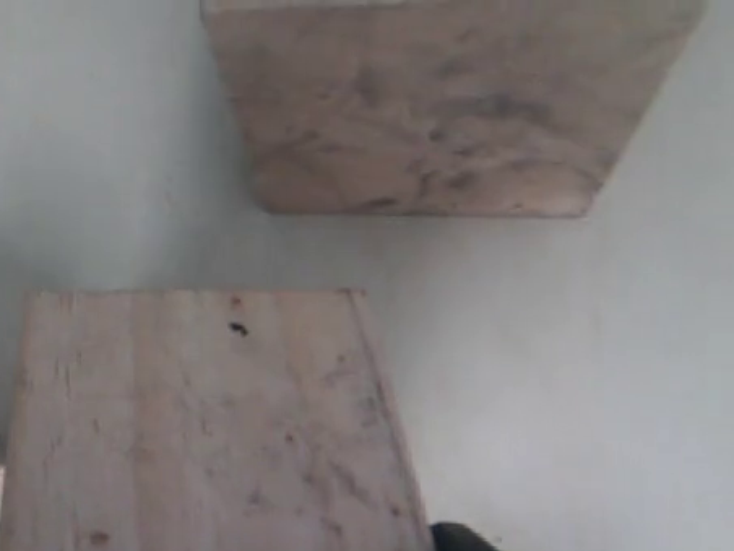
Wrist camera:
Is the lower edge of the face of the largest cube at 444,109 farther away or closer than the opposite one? farther away
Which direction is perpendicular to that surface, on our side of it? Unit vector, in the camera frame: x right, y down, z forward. (-0.06, 0.93, -0.36)
